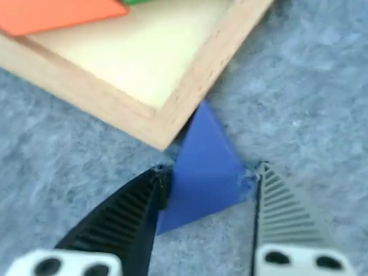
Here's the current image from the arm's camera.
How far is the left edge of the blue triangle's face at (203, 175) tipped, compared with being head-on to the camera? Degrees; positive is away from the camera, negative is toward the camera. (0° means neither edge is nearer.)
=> 0
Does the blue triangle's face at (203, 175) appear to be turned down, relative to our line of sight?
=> Yes
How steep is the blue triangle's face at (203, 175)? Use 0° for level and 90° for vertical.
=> 2 deg
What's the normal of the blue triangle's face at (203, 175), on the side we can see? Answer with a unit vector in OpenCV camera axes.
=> [-0.06, 0.47, -0.88]
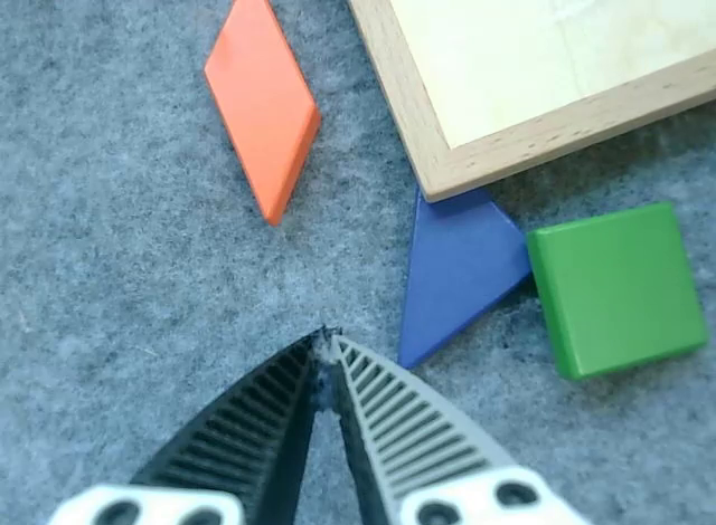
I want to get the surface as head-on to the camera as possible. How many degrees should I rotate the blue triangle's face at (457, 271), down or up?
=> Turn it 5 deg down
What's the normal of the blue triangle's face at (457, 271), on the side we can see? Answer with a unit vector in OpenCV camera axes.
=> [-0.22, -0.11, -0.97]
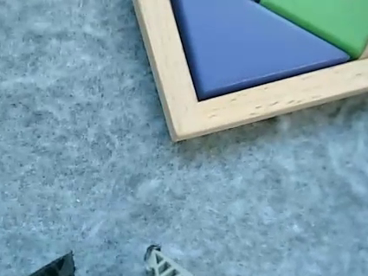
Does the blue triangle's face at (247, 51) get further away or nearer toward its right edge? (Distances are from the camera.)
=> Further away
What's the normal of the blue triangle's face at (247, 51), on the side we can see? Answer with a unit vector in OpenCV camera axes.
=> [0.17, -0.28, -0.94]
